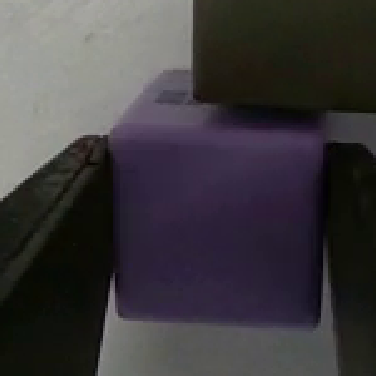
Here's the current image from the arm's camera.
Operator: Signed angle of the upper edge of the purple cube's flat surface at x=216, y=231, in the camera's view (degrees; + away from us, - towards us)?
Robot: -25
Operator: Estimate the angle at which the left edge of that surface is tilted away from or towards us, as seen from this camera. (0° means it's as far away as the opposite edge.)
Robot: Away from us by 7°.
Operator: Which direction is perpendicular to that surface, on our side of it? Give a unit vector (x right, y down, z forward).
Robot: [-0.15, 0.38, -0.91]
